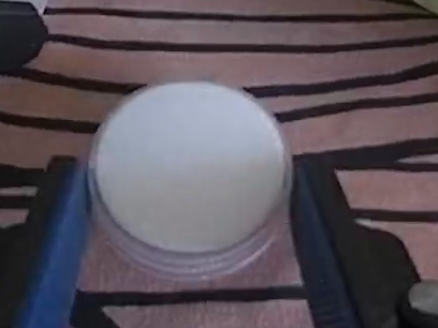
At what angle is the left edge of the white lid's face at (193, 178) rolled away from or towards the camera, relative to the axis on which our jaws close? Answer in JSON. {"direction": "away", "degrees": 2}
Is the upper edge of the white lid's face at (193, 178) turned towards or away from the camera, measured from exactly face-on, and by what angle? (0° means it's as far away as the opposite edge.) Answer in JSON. {"direction": "away", "degrees": 23}
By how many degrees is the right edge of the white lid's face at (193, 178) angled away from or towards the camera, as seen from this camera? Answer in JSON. {"direction": "towards", "degrees": 2}
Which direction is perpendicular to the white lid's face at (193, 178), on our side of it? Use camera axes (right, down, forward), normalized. x=0.00, y=-0.42, z=-0.91
